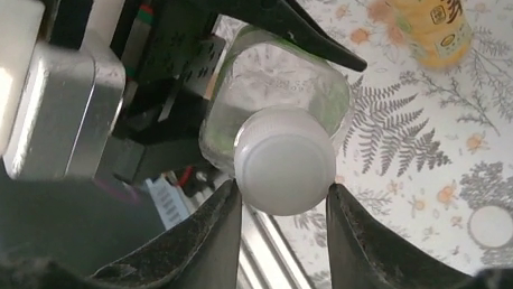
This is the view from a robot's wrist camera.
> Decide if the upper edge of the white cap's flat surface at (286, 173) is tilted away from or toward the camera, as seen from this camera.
toward
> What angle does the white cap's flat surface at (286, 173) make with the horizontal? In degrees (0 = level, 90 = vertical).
47°
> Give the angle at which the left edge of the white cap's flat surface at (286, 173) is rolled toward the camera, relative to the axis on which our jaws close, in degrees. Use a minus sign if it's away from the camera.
5
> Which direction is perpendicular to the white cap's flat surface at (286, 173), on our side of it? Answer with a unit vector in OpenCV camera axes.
(0.02, 0.32, -0.95)
